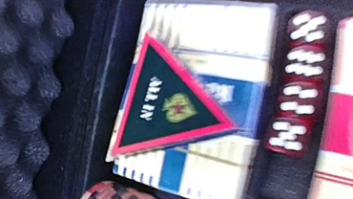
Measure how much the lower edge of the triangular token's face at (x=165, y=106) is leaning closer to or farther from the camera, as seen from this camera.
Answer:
8° closer
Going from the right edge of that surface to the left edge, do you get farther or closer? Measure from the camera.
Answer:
farther
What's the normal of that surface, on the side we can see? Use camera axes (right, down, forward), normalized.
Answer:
[-0.43, -0.14, -0.89]
